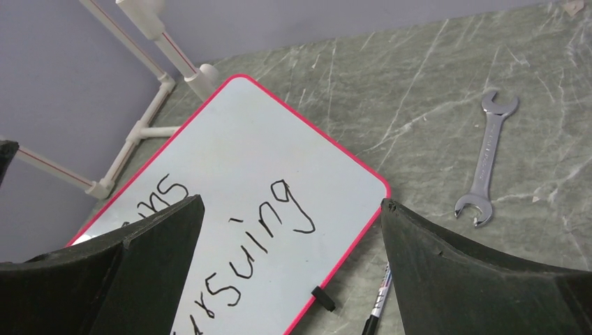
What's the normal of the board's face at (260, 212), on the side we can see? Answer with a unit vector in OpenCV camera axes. x=-0.01, y=-0.23, z=-0.97
